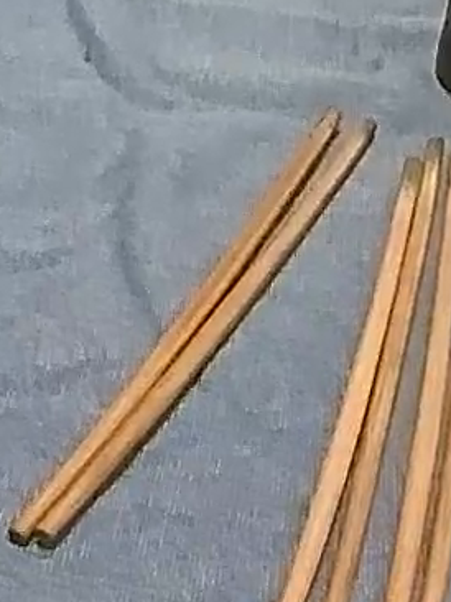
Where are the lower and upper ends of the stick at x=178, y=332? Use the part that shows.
x=8, y=539 and x=336, y=112
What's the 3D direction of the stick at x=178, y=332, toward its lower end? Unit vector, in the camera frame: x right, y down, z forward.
[-0.38, 0.56, -0.74]
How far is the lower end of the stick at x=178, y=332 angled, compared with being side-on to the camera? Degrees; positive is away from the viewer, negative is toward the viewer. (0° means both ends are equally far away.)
-49
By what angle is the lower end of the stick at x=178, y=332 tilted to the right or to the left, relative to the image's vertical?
38° to the left.
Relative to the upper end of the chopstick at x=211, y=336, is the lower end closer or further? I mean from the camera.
Closer.
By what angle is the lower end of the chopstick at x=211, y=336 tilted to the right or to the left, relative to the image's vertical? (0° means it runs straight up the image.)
38° to the left.
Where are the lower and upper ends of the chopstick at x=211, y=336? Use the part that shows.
x=40, y=538 and x=368, y=120
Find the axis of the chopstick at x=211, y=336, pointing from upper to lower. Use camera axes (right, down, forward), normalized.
[-0.41, 0.55, -0.72]
